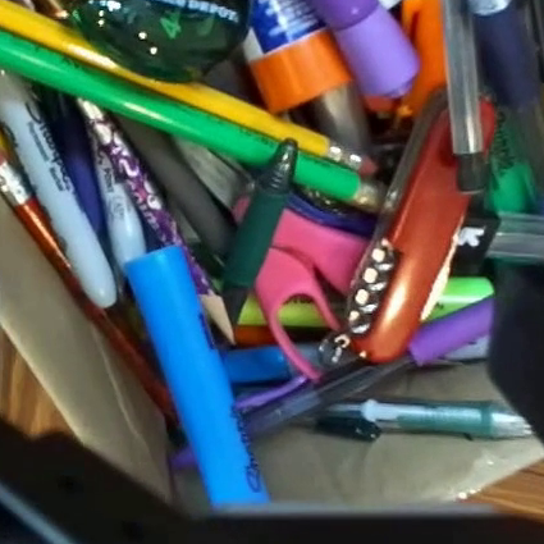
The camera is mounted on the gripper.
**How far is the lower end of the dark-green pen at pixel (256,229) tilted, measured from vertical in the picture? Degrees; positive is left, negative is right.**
20

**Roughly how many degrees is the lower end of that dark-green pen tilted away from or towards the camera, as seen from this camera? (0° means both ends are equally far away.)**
37 degrees away

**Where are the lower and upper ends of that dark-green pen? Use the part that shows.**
(223,319) and (290,139)

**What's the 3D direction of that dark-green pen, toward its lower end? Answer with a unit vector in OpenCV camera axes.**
[-0.29, 0.73, 0.62]

